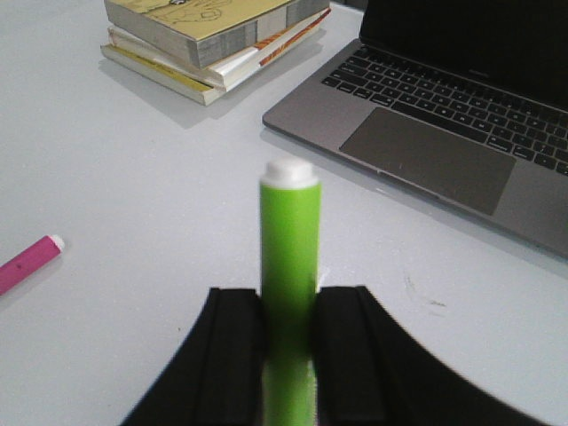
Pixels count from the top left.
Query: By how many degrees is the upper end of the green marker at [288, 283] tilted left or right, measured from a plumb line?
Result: 5° left
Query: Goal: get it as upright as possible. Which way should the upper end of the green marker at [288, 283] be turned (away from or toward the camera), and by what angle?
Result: turn it 27° toward the camera
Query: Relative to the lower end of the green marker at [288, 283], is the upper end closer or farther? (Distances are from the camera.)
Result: closer
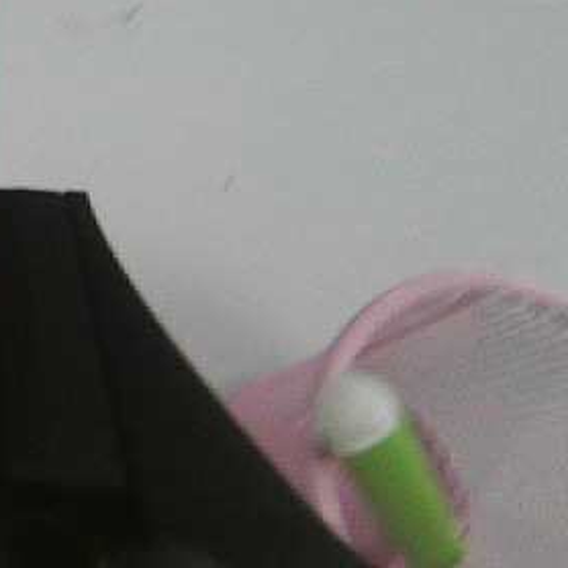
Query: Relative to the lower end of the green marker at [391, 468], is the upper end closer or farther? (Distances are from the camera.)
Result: closer
